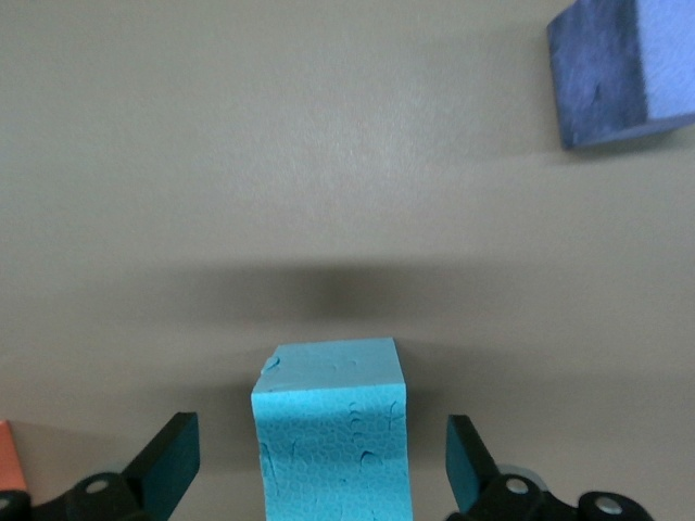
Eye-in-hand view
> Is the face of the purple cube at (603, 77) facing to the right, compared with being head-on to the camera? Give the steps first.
Normal (right, down, forward): x=-0.98, y=0.20, z=-0.01
Result: No
